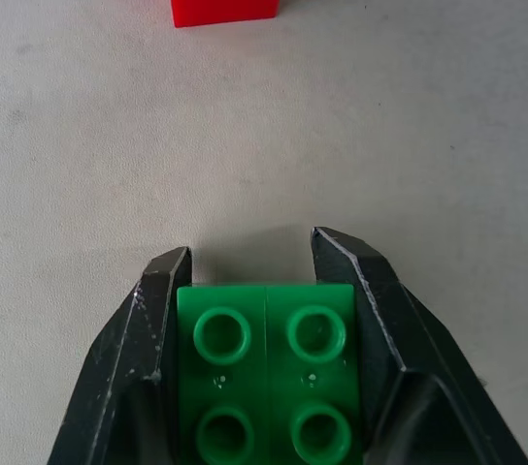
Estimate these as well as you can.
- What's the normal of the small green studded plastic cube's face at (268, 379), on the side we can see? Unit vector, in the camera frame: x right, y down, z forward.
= x=0.09, y=-0.20, z=-0.98
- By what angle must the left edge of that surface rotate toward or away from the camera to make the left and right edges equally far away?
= Turn it away from the camera by 6 degrees.
